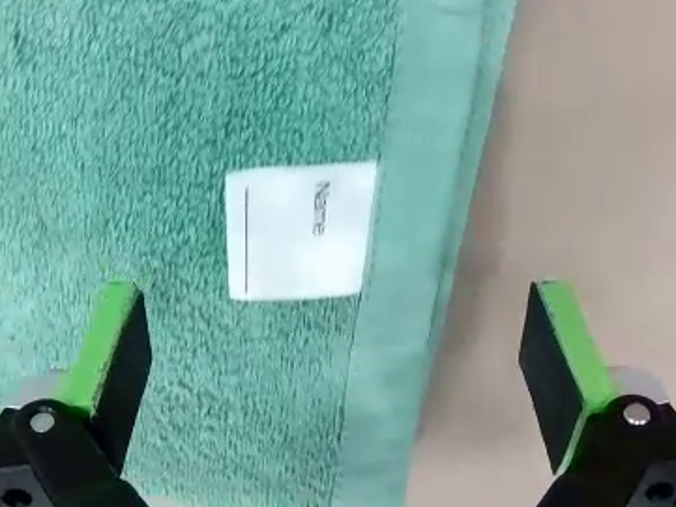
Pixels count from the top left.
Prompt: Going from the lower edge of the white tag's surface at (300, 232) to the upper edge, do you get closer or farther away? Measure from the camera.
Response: Closer.

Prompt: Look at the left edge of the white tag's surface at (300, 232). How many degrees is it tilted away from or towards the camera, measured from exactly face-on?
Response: 7° away from the camera.

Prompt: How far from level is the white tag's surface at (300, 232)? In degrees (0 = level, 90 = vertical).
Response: 1°.

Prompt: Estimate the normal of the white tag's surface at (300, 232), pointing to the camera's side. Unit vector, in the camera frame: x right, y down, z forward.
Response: [-0.05, 0.56, -0.83]

